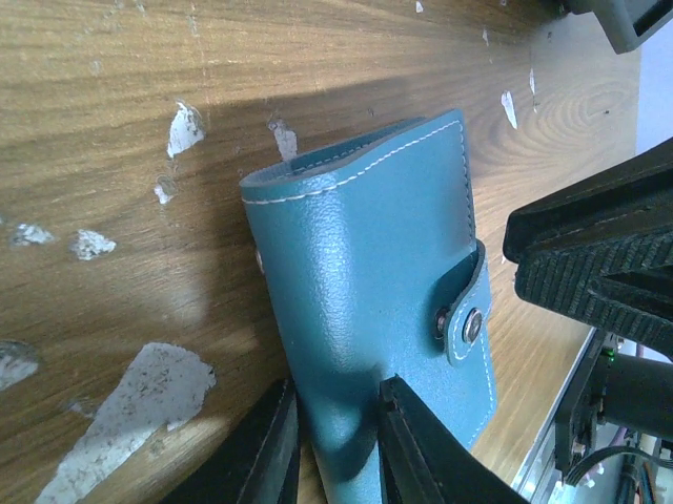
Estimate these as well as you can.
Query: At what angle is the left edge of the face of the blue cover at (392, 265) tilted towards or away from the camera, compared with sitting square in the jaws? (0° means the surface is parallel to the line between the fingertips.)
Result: 50 degrees towards
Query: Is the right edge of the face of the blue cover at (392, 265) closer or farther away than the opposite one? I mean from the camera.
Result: farther away
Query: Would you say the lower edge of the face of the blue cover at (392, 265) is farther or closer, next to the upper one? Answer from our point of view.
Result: farther
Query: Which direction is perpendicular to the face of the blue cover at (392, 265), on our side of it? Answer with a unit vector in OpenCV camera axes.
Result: [0.77, 0.10, -0.63]
